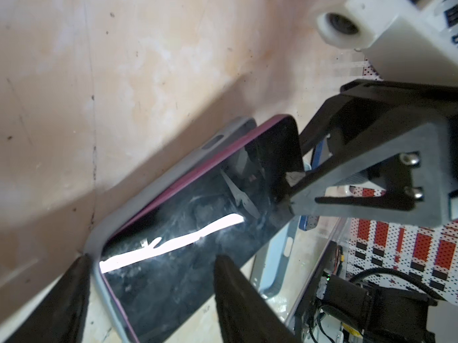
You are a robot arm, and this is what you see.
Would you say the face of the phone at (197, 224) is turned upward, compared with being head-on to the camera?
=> no
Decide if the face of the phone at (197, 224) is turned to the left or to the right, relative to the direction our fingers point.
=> to the right
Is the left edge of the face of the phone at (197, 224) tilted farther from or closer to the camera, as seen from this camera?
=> closer to the camera
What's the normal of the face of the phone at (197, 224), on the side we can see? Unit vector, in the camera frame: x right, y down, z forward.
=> x=0.72, y=0.17, z=-0.67
